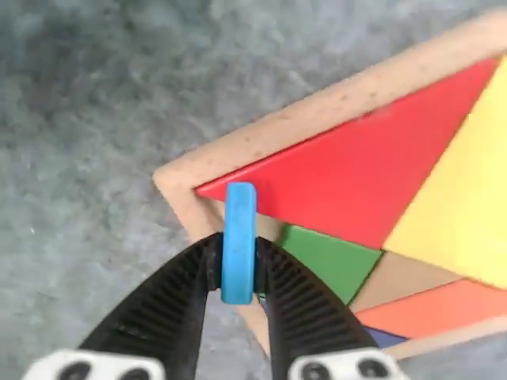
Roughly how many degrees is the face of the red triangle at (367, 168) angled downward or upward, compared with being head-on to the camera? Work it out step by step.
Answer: Normal (right, down, forward): [0.00, 0.45, -0.89]
Result: downward by 24 degrees
